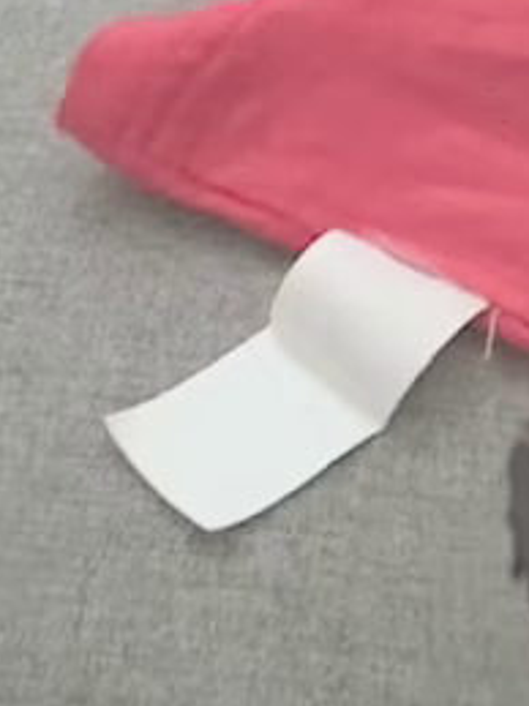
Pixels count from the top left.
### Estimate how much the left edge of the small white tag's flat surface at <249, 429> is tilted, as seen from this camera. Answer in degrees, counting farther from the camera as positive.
-7

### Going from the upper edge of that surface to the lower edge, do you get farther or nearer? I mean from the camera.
nearer

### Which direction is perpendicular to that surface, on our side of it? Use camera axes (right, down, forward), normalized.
x=0.10, y=-0.68, z=-0.73

